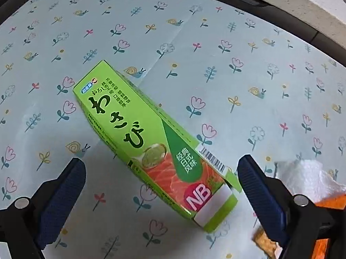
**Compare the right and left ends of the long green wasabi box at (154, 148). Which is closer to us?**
The right end.

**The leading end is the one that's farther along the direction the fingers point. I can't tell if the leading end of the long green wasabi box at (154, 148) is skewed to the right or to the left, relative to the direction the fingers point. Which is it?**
To the left.

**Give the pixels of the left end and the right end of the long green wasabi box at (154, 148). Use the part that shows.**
(83, 76) and (228, 216)

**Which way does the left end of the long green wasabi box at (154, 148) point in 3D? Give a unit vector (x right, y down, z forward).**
[-0.73, -0.68, 0.13]

